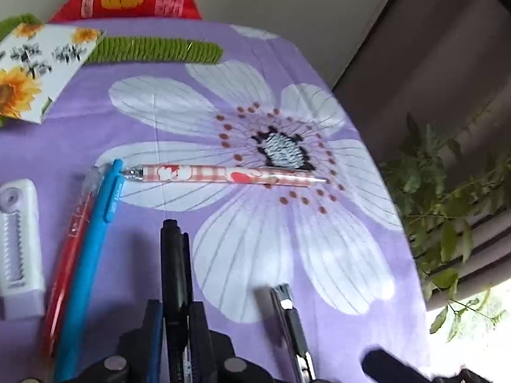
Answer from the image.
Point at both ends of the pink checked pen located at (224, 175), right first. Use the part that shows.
(325, 181) and (121, 174)
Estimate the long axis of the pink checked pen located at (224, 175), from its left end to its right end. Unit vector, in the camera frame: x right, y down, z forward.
x=0.88, y=0.02, z=0.47
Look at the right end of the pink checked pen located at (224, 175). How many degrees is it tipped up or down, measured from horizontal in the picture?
down by 2°
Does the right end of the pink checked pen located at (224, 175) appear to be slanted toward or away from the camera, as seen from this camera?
away
